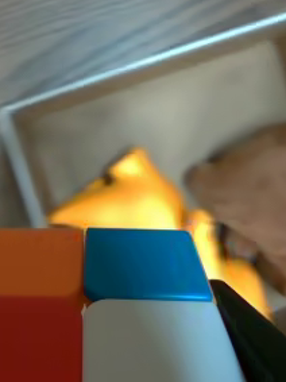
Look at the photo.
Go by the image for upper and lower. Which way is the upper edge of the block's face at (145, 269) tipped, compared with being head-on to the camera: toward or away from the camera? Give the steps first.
Normal (right, down, forward): (0.10, -0.86, -0.50)
Result: Away
